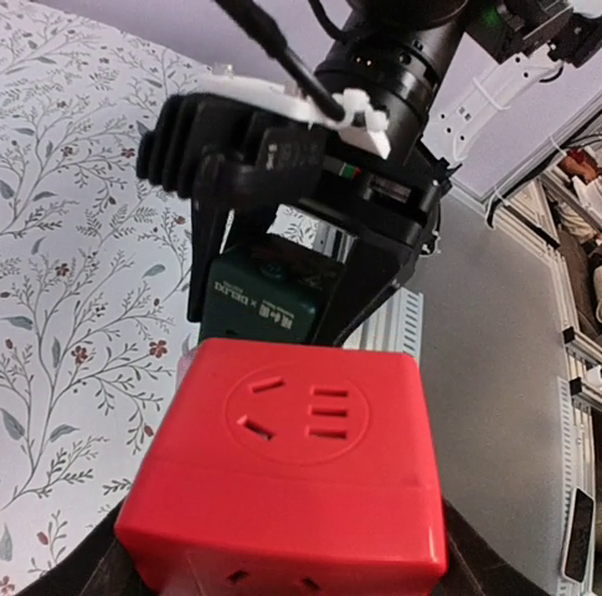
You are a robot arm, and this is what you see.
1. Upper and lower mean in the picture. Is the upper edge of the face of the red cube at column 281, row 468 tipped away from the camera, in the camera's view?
yes
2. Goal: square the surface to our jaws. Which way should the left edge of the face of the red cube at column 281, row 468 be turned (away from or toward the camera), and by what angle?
0 degrees
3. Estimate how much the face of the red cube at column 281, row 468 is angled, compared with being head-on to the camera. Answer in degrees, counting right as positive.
1
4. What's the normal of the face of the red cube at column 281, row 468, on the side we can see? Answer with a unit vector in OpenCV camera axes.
x=0.03, y=-0.86, z=-0.51
